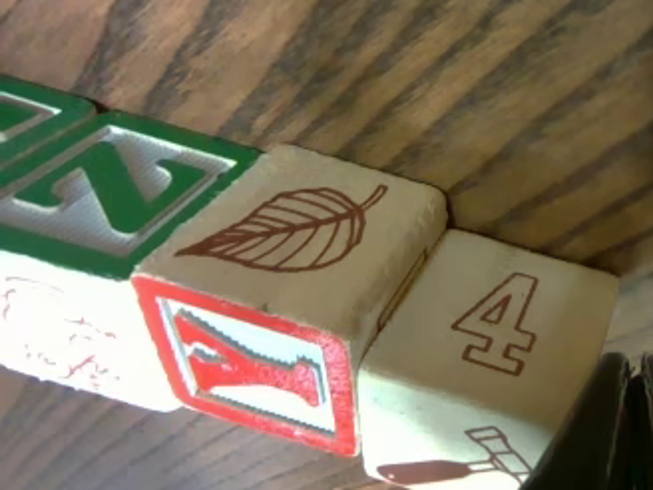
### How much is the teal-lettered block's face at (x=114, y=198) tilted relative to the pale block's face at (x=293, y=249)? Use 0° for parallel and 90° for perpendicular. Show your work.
Normal (right, down, forward): [-0.14, -0.66, -0.74]
Other normal: [-0.09, -0.67, -0.74]
Result: 3 degrees

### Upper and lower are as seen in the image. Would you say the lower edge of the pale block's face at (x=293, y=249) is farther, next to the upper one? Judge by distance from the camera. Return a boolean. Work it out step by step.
Normal (right, down, forward): [-0.09, -0.67, -0.74]
Result: False

